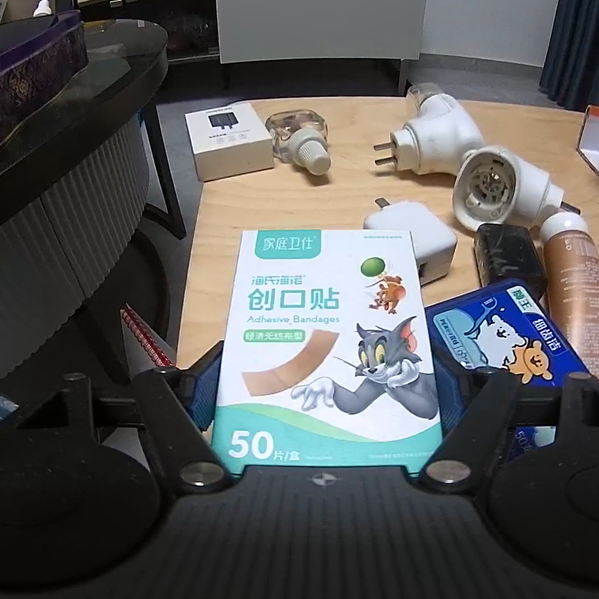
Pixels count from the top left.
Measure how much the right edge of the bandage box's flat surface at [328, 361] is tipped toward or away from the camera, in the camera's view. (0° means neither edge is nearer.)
1° toward the camera.
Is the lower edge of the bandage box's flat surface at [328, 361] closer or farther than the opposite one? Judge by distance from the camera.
Closer.
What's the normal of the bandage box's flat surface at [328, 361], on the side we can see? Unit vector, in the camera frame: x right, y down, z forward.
x=-0.07, y=-0.59, z=-0.80
